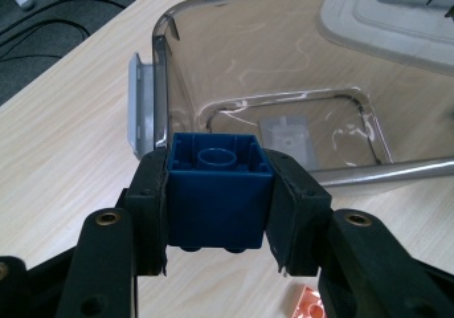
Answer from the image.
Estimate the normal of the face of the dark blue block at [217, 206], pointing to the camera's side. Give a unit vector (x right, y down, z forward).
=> (0.12, 0.30, -0.95)
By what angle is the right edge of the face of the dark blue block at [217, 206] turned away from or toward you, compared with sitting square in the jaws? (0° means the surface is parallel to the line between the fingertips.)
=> 0°
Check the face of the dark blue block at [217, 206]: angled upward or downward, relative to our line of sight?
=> Down
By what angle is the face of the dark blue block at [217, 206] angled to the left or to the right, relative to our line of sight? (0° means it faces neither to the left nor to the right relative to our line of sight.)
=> 5° right
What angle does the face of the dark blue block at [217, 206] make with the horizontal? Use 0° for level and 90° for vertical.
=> 40°
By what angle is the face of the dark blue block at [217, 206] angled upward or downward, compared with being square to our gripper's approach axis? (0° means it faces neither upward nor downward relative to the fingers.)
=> 0°
